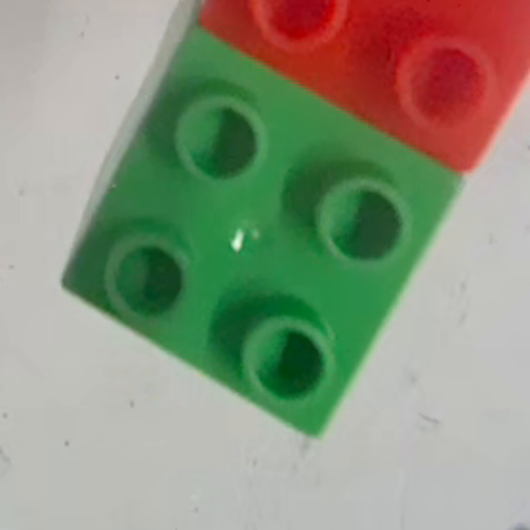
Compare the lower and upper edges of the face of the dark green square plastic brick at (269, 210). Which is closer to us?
Upper.

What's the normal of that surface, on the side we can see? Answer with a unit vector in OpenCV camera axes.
(-0.01, 0.40, -0.91)

